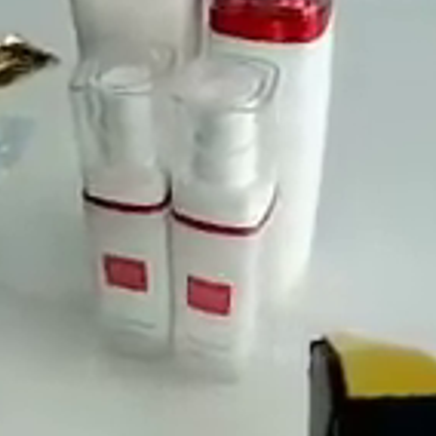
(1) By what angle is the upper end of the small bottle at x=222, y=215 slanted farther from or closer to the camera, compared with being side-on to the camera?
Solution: 41° closer to the camera
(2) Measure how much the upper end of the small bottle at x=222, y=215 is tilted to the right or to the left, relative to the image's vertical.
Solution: 4° to the right
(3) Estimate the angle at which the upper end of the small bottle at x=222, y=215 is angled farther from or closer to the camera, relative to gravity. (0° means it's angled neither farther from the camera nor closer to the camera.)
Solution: 5° farther from the camera
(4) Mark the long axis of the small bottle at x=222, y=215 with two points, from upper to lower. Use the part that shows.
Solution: x=227, y=53 and x=207, y=375
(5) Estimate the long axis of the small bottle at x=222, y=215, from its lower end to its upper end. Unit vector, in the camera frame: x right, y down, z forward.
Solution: x=0.03, y=-0.79, z=-0.62
